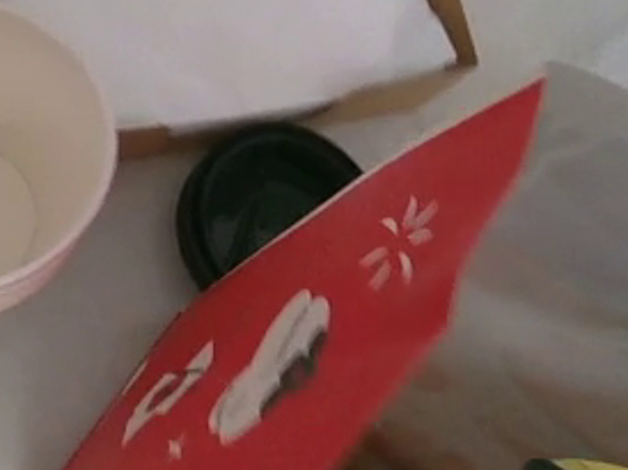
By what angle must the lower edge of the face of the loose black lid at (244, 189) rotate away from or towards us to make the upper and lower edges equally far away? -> turn it towards us by 1°
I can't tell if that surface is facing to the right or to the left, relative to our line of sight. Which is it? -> right
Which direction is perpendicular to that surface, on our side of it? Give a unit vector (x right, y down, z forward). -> x=0.52, y=0.06, z=-0.85
